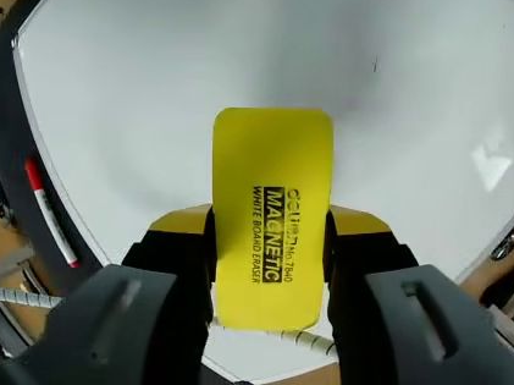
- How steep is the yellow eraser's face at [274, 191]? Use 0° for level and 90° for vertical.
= 15 degrees
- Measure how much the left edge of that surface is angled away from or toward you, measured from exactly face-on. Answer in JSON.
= {"direction": "toward", "degrees": 5}
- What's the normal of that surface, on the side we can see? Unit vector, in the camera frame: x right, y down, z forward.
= (0.03, 0.06, -1.00)
